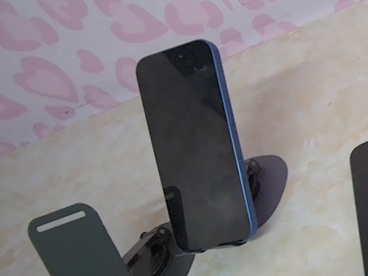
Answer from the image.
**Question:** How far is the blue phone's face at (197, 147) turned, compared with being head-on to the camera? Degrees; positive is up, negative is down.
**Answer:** -3

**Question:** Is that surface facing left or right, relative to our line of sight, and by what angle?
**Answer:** 42° left.

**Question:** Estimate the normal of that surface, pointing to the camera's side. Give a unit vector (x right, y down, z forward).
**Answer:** (-0.68, 0.02, -0.73)

